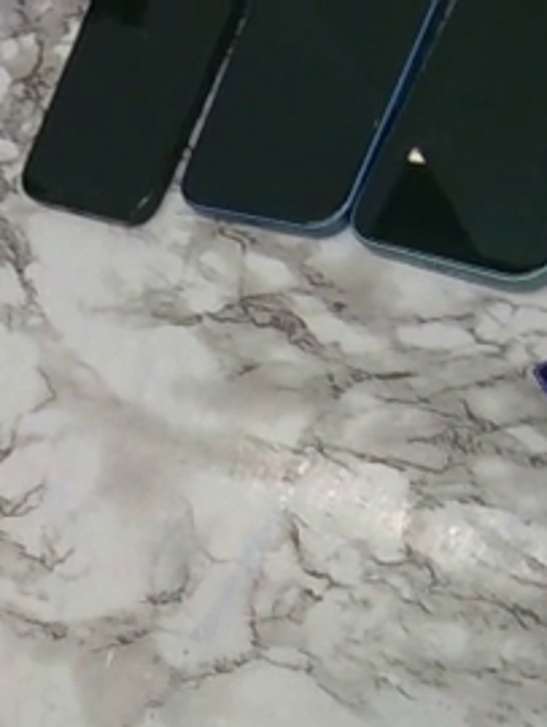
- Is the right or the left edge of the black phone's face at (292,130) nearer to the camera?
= right
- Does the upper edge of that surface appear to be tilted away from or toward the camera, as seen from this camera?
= away
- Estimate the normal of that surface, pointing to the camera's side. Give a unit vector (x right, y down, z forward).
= x=-0.44, y=-0.32, z=-0.84
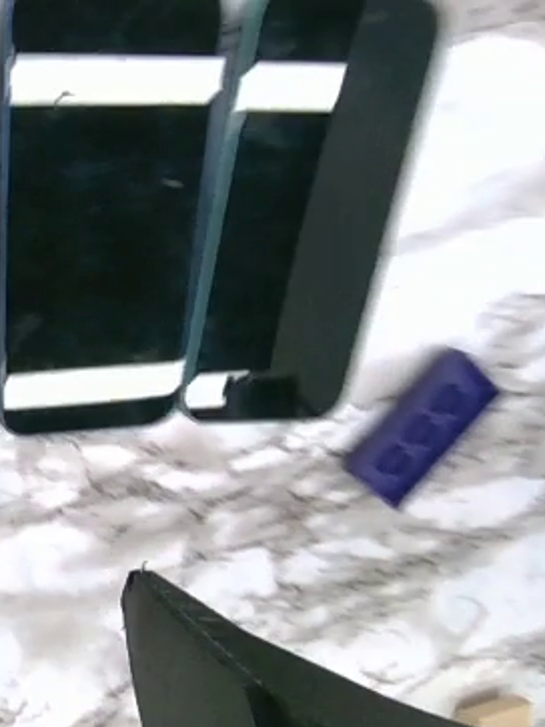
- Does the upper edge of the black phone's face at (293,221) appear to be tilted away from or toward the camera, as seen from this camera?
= toward
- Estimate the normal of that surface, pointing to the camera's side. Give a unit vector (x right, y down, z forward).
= x=0.52, y=0.30, z=-0.80
